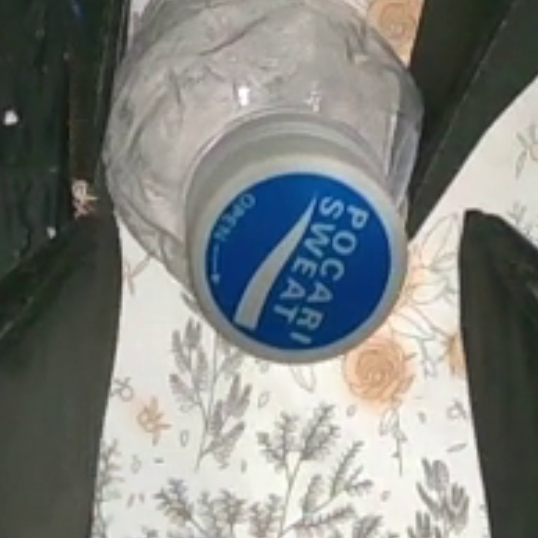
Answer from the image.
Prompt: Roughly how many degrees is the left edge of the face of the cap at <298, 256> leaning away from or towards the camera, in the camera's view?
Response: 5 degrees towards the camera

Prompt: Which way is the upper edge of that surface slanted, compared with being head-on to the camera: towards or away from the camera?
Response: towards the camera

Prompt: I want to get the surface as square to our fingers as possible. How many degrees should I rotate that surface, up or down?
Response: turn it 42 degrees down

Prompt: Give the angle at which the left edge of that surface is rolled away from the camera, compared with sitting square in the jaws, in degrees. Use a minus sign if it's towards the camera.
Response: -5

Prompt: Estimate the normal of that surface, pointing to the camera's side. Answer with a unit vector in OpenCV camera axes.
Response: (0.06, 0.28, -0.96)

